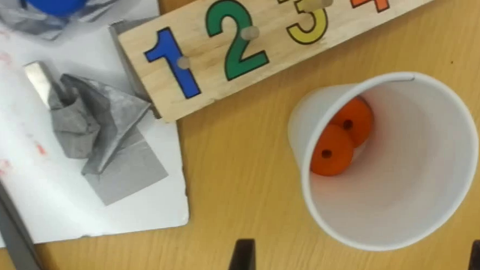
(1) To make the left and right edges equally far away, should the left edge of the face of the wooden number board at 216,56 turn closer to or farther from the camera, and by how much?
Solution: turn it 5 degrees farther from the camera
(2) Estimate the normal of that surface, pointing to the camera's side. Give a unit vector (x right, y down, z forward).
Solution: x=0.14, y=0.18, z=-0.97
